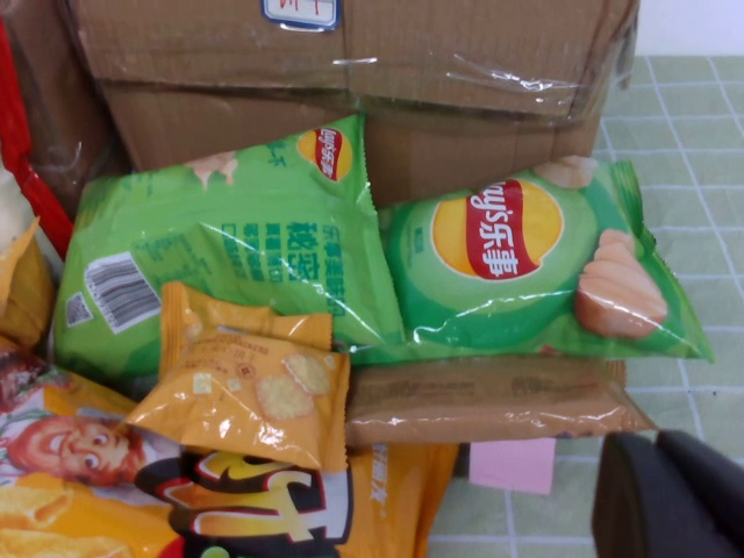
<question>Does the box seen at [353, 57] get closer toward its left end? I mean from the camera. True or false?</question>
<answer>false</answer>
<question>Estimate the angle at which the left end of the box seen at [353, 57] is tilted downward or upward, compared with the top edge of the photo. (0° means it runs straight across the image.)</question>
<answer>up by 3 degrees</answer>
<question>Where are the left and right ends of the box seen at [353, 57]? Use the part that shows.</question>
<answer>[71, 41] and [627, 71]</answer>
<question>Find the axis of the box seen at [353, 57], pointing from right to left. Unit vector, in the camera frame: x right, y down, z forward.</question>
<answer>[-0.98, -0.11, 0.16]</answer>
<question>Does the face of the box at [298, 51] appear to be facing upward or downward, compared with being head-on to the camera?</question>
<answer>down</answer>
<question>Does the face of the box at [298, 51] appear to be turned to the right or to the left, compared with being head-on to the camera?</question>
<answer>left</answer>
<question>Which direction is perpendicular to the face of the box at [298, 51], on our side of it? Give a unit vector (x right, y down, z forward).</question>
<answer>[-0.20, 0.75, -0.64]</answer>
